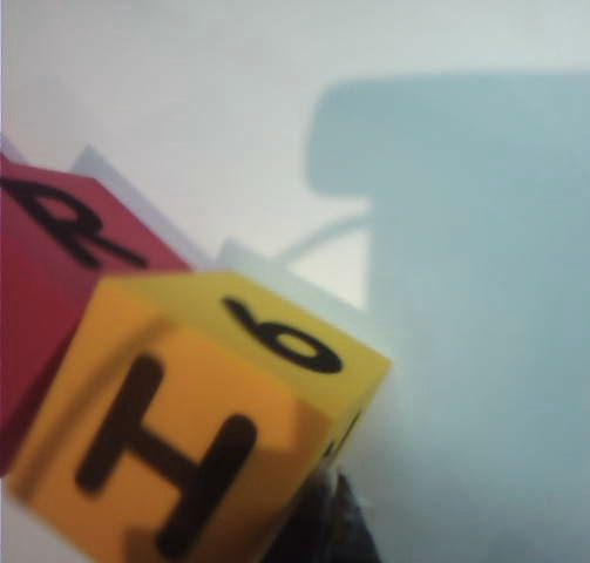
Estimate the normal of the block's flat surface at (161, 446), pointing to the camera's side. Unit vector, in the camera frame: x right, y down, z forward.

[-0.27, -0.04, -0.96]

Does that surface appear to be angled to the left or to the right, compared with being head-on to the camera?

Left

